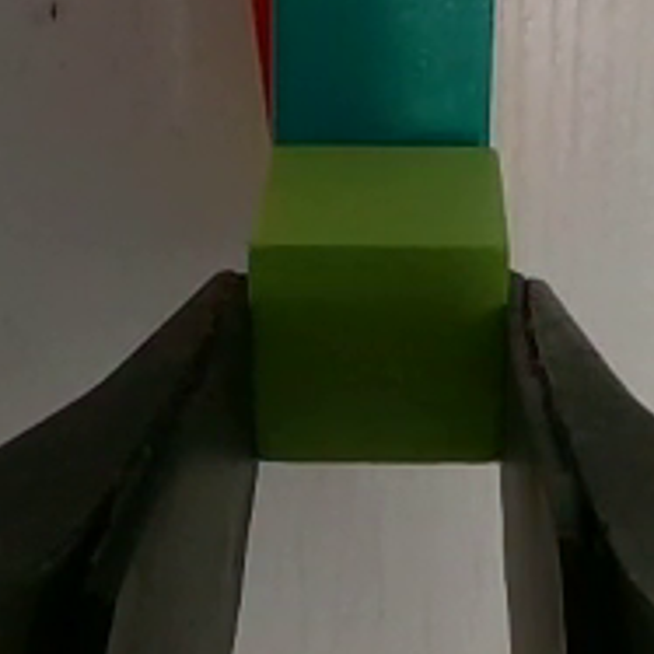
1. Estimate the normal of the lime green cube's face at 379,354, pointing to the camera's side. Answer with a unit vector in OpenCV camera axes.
(0.00, 0.40, -0.92)
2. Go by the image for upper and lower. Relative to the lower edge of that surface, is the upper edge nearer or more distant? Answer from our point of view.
nearer
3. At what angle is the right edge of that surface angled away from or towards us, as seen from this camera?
away by 2 deg
